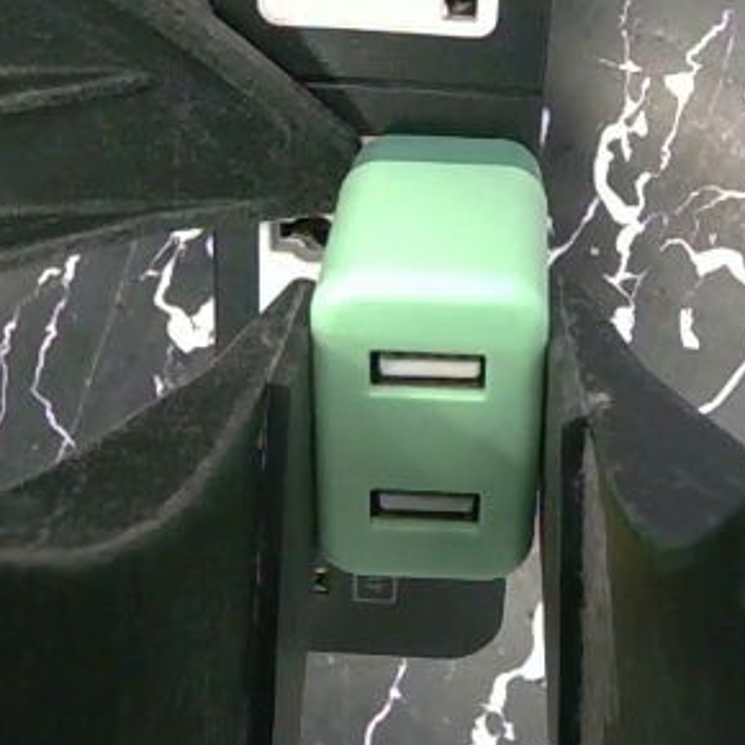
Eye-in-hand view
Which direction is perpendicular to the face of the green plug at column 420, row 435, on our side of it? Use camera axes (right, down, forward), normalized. (-0.08, 0.54, -0.83)
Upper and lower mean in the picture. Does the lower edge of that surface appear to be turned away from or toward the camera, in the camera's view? Away from the camera
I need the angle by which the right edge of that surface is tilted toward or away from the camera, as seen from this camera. 3 degrees toward the camera
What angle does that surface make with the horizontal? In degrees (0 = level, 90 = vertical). 24 degrees
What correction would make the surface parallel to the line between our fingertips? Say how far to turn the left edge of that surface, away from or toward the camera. 0 degrees
